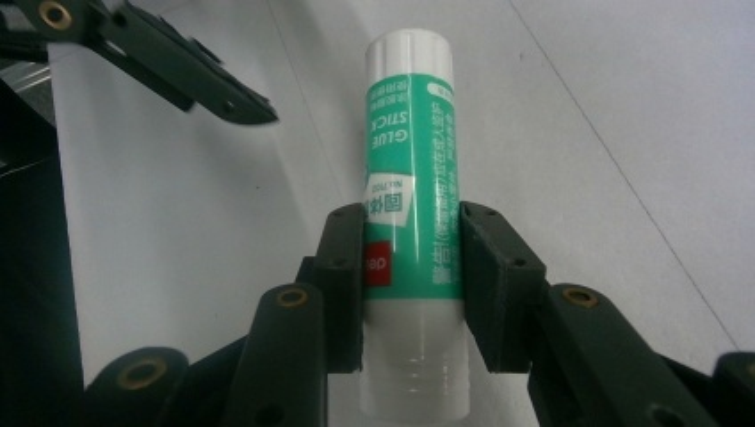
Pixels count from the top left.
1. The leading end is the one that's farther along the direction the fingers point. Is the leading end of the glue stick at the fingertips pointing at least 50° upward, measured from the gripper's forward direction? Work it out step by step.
Ends: upper (408, 29); lower (412, 421)
Axis, lower to upper (right, down, forward): x=0.01, y=-0.98, z=0.21
Fingers: x=-0.01, y=-0.31, z=0.95
Result: yes
